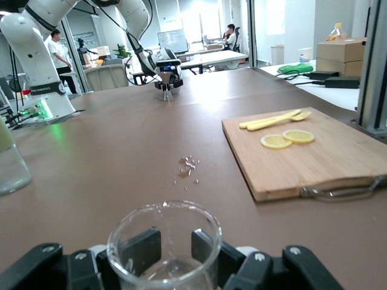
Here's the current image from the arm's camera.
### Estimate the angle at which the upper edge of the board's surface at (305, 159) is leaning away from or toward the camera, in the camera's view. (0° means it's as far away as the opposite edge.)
Away from the camera by 62°.

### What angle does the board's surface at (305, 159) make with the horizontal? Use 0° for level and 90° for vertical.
0°.

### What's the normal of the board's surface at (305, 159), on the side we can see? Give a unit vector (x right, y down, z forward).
(-0.14, -0.90, -0.40)

